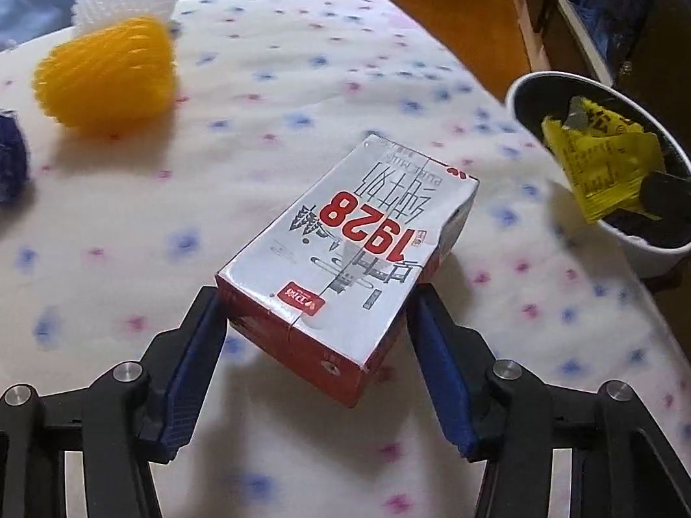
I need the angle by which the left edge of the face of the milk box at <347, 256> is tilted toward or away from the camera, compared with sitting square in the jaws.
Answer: 1° toward the camera
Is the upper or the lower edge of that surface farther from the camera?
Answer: The upper edge
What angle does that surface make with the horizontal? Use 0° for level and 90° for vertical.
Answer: 6°
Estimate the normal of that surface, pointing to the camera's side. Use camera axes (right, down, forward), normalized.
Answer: [0.08, -0.59, -0.80]
